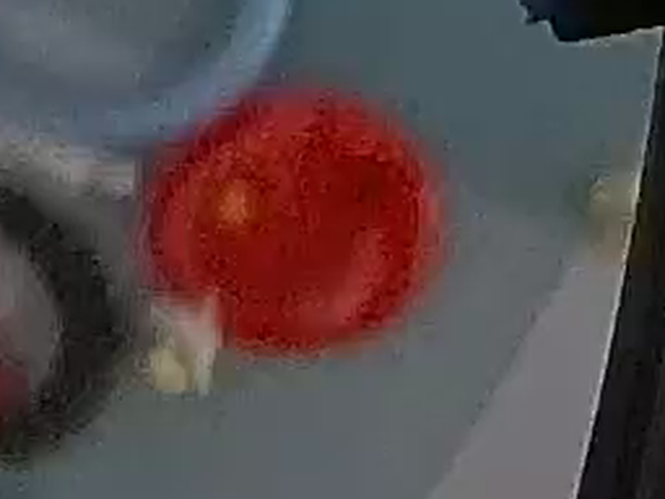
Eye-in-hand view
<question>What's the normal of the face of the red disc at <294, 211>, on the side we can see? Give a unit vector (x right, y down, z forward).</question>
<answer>x=-0.20, y=0.14, z=-0.97</answer>
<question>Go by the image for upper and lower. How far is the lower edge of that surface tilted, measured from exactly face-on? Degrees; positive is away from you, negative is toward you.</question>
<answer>7</answer>
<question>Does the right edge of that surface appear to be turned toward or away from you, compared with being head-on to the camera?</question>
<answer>toward</answer>
